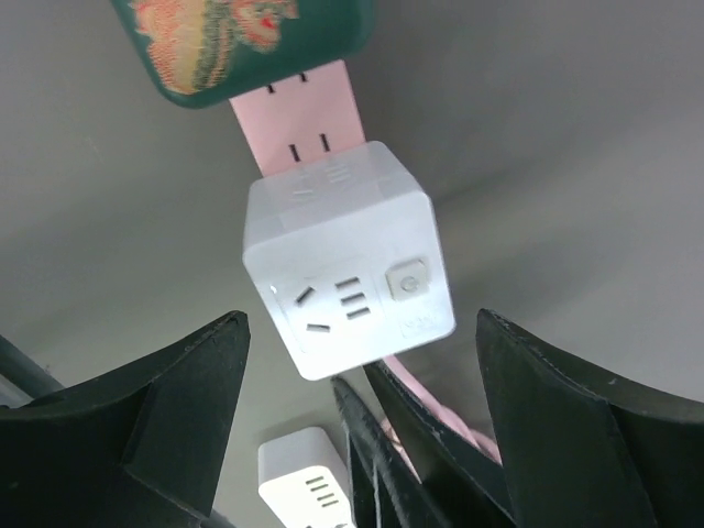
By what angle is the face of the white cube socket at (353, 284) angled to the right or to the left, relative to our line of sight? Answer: To the right by 9°
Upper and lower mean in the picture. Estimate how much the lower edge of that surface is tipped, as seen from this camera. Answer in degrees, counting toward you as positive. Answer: -33
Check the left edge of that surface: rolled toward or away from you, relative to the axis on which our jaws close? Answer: Toward me
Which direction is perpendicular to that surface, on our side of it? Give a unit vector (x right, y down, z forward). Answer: x=0.13, y=0.50, z=-0.85
